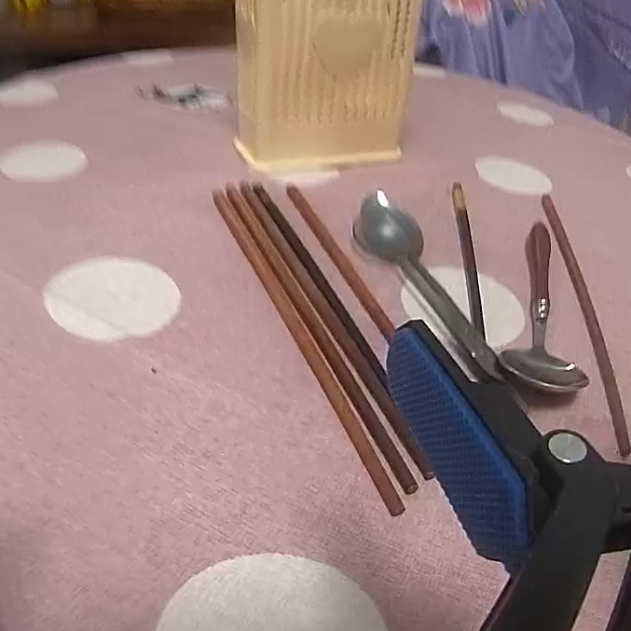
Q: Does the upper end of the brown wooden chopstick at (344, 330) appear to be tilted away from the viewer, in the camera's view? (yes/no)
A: yes
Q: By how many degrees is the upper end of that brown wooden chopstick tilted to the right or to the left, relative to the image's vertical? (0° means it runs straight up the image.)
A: left by 30 deg
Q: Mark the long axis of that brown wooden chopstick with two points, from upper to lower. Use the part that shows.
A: (254, 181) and (428, 480)
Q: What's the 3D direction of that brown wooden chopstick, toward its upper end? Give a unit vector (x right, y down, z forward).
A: (-0.35, -0.62, 0.70)
